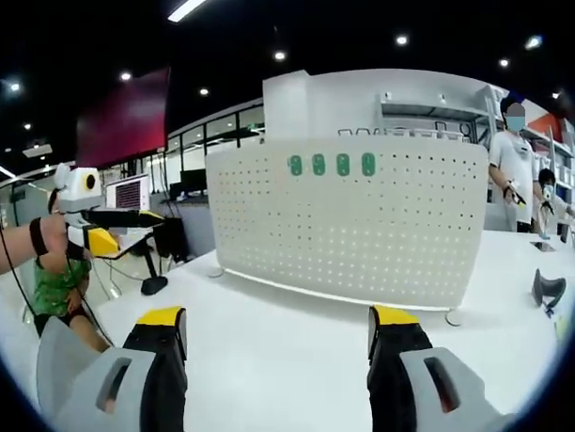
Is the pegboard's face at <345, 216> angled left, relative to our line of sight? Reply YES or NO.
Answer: YES
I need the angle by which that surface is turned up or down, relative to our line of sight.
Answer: 14° down
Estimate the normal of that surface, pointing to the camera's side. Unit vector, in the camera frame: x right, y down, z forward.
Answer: x=-0.45, y=0.23, z=-0.86
